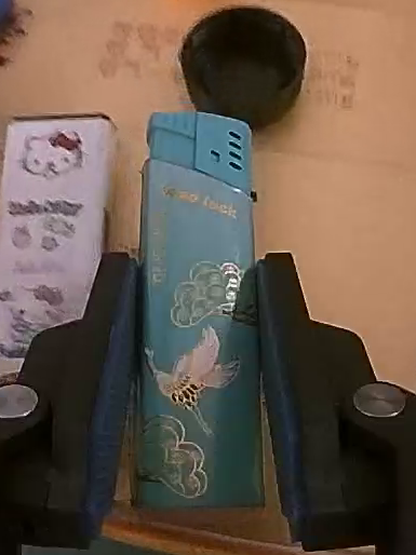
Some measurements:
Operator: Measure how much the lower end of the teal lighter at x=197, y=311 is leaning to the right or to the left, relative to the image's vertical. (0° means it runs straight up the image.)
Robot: 0 degrees
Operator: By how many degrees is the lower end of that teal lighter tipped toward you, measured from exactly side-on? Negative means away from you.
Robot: 23
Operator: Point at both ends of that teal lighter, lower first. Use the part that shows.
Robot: x=199, y=507 and x=196, y=112
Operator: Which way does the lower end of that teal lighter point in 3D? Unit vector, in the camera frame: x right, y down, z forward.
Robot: (0.01, 0.91, -0.40)
